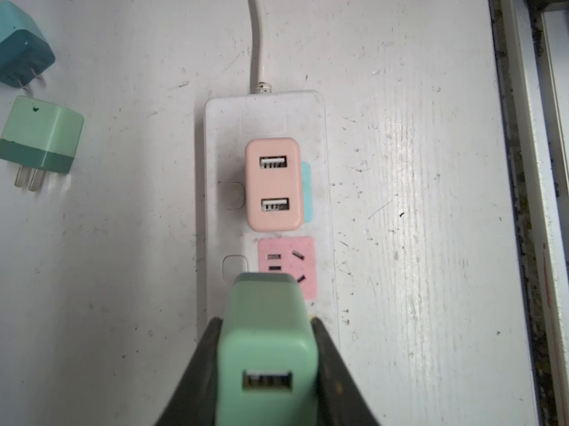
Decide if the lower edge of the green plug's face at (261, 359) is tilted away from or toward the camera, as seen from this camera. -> Away from the camera.
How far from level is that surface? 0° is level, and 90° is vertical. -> 16 deg.
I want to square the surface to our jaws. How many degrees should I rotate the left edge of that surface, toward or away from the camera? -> Turn it 2 deg toward the camera.
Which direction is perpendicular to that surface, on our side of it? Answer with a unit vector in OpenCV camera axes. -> [0.05, 0.30, -0.95]
